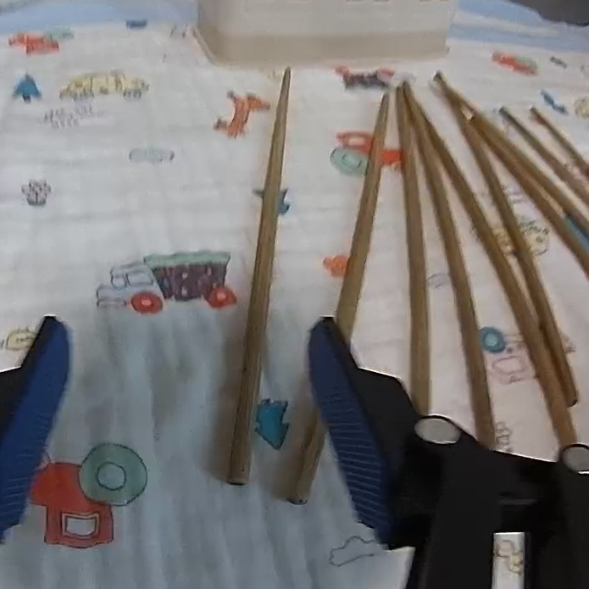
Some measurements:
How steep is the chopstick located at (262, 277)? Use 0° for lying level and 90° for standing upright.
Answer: 1°.
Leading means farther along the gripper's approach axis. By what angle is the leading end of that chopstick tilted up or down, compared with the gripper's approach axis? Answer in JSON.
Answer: {"direction": "up", "degrees": 31}
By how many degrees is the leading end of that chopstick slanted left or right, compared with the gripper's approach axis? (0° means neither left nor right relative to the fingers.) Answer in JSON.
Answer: {"direction": "right", "degrees": 13}
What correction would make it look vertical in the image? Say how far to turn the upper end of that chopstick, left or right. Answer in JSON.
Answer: {"turn": "left", "degrees": 7}
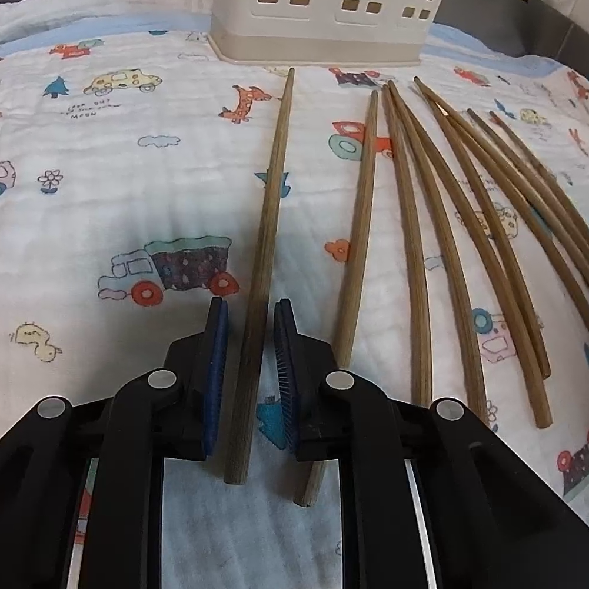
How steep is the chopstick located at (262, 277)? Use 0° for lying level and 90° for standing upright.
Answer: 1°.
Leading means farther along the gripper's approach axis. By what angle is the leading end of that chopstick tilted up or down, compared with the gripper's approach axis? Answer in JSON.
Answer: {"direction": "up", "degrees": 37}
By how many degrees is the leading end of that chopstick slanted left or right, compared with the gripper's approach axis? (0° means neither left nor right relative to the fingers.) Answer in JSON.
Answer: {"direction": "right", "degrees": 10}
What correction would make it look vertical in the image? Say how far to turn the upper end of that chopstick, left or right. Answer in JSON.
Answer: {"turn": "left", "degrees": 8}
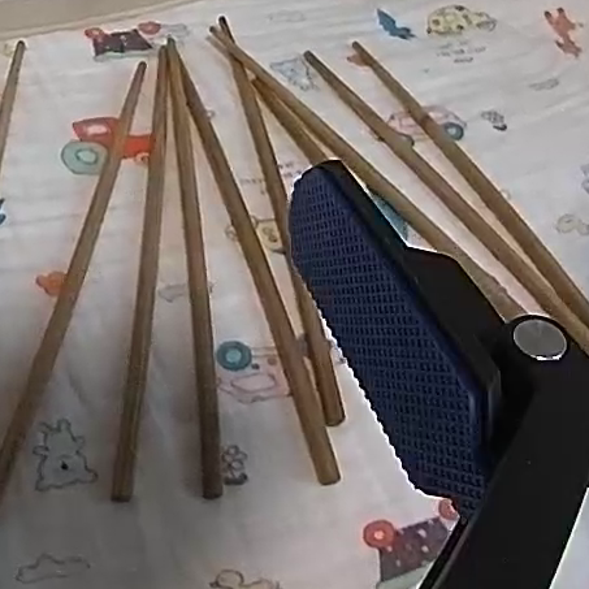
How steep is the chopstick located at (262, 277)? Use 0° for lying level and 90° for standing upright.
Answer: 0°.
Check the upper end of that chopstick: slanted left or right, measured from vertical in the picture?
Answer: Left.
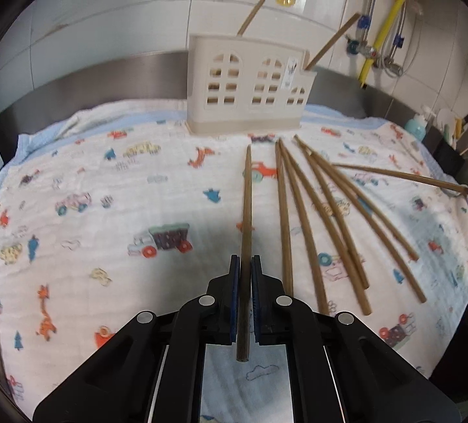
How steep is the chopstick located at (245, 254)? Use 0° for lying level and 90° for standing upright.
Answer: 6°.
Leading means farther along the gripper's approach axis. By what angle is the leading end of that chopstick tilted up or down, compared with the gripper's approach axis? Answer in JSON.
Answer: {"direction": "up", "degrees": 28}
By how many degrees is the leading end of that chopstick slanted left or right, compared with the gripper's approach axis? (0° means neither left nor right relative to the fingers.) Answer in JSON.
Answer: {"direction": "right", "degrees": 2}
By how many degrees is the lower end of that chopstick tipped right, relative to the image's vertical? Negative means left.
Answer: -1
